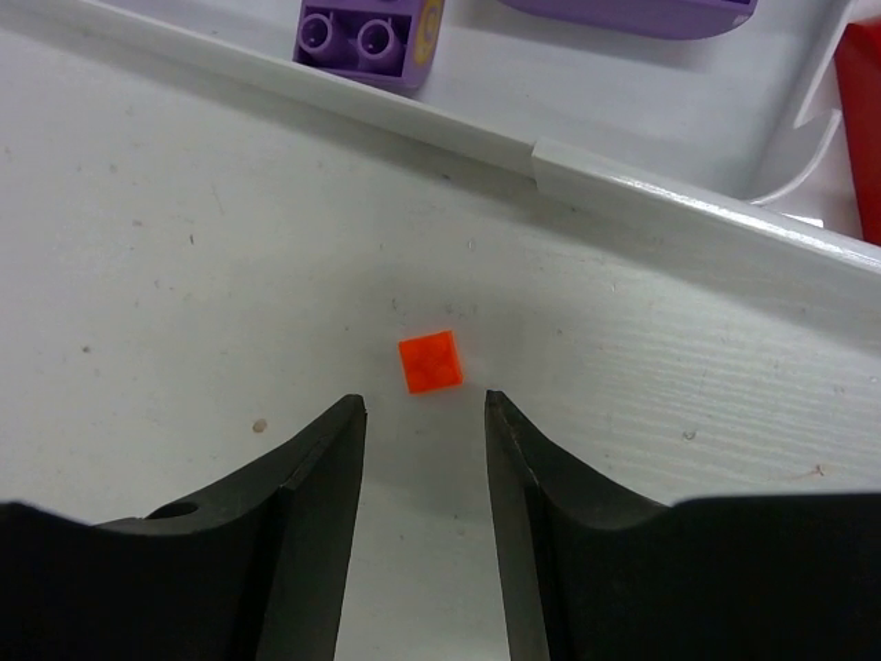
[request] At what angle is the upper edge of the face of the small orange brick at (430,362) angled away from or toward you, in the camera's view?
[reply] 8 deg toward
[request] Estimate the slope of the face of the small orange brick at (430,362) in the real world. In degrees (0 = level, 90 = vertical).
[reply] 1 deg
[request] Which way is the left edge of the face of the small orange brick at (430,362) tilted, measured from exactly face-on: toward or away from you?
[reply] away
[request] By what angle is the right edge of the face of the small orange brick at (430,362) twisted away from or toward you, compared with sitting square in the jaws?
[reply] 12 deg toward
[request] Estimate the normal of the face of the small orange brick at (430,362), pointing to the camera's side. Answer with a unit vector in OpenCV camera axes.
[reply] (-0.21, 0.07, -0.97)
